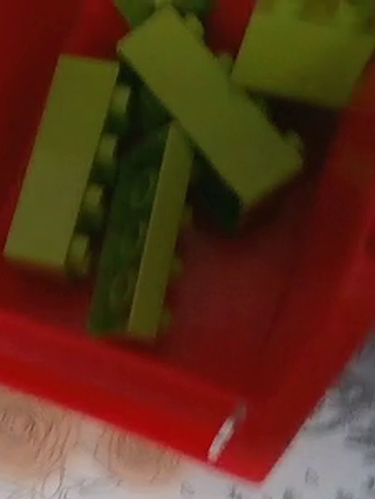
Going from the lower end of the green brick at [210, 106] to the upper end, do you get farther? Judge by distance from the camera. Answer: yes
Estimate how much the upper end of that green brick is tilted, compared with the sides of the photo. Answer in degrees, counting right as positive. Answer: -37
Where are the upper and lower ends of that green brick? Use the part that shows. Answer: [143, 17] and [275, 192]
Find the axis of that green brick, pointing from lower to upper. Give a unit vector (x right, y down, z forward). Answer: x=-0.56, y=-0.80, z=0.20
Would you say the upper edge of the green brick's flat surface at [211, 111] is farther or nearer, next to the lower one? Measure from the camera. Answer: farther
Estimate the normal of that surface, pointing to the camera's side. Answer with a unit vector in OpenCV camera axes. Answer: x=0.01, y=-0.24, z=-0.97
